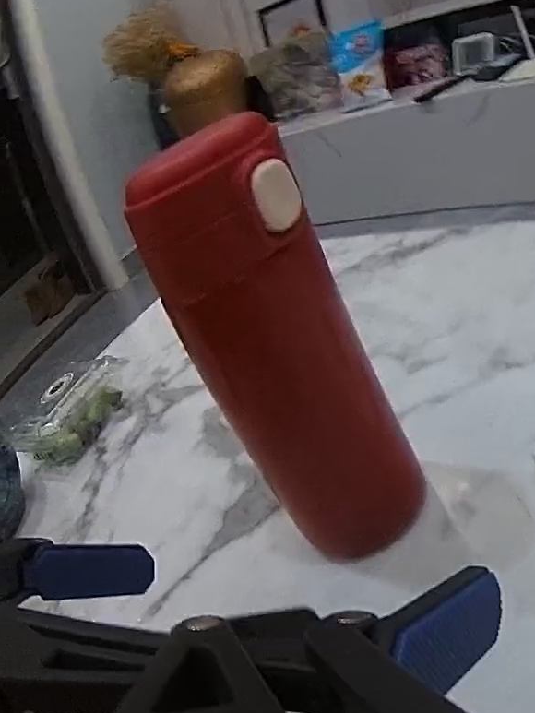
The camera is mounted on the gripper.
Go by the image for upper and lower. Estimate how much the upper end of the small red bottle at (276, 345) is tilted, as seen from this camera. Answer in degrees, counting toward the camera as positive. 27
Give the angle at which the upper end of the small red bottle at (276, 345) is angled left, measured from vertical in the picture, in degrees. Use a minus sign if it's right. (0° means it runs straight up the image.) 25
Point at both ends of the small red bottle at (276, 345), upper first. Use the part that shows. (192, 134) and (387, 545)
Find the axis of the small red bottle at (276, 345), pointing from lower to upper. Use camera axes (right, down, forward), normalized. (-0.44, -0.80, -0.42)
